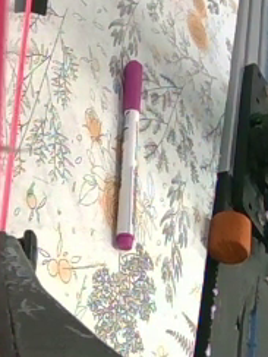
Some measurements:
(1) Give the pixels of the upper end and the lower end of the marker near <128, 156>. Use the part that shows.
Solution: <133, 62> and <123, 249>
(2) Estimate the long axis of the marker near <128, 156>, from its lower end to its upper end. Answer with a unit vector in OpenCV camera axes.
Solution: [0.04, -0.86, 0.50]
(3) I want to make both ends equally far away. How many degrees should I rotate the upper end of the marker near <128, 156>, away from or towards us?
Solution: Turn it 33° towards us
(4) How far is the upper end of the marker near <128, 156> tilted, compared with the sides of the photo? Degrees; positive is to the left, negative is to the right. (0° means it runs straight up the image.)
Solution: -3
